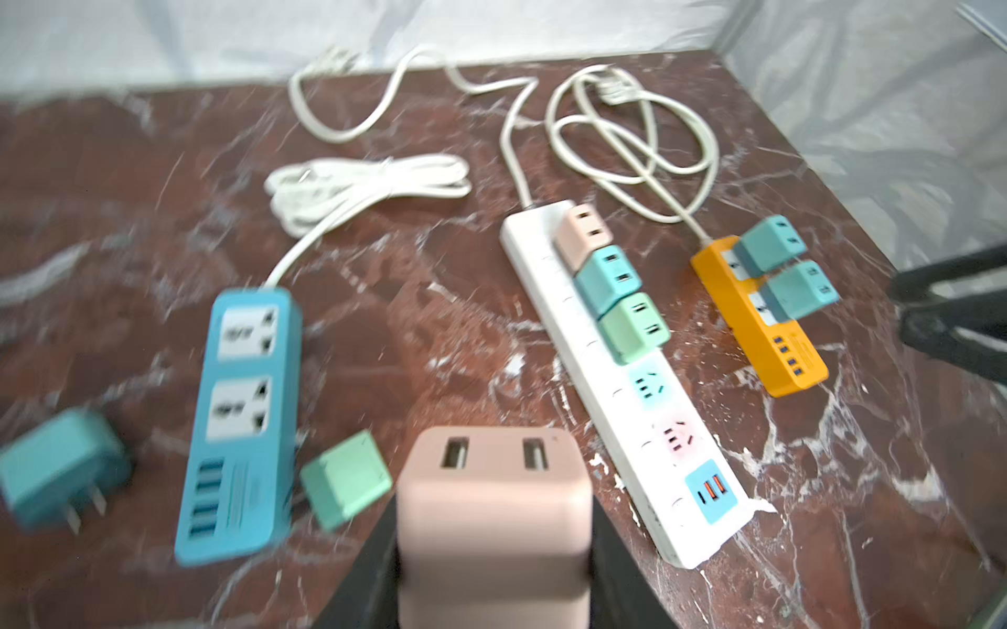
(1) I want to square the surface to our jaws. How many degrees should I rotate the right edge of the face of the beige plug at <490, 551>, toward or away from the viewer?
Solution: 0 degrees
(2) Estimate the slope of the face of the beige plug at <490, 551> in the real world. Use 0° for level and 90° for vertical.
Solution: 36 degrees
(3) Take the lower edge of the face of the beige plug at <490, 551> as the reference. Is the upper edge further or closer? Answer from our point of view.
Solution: closer
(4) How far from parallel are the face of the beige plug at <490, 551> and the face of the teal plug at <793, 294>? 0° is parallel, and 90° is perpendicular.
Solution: 69 degrees
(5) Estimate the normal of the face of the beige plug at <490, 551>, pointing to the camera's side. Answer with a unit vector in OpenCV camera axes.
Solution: (0.01, 0.17, -0.99)
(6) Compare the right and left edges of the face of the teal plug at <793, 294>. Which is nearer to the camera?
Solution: right
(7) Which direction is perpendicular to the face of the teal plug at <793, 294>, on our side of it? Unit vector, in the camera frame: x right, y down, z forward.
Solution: (-0.91, 0.24, -0.33)
